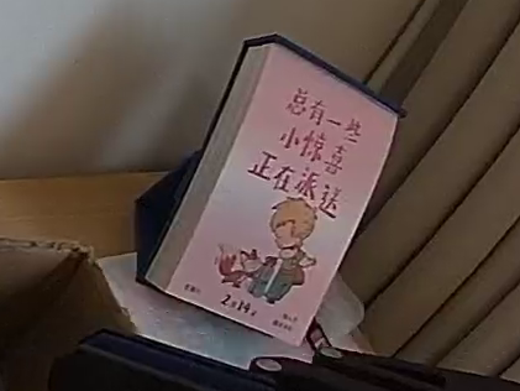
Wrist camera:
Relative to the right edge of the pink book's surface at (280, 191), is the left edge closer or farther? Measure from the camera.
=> Closer
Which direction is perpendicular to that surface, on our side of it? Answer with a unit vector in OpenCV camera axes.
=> (0.41, 0.20, -0.89)
